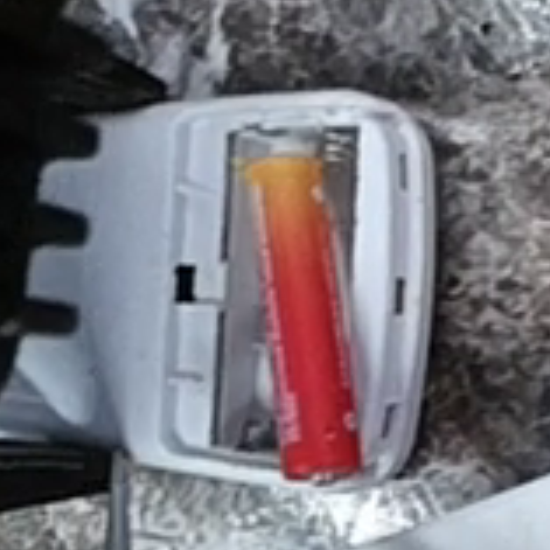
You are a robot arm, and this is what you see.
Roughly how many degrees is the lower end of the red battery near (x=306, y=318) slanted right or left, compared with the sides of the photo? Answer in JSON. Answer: {"direction": "right", "degrees": 7}
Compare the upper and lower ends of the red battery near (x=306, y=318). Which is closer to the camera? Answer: lower
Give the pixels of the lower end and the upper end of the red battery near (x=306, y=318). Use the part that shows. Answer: (x=323, y=482) and (x=286, y=154)
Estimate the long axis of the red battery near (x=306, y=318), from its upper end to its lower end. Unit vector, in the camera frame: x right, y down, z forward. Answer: x=0.10, y=0.95, z=-0.31
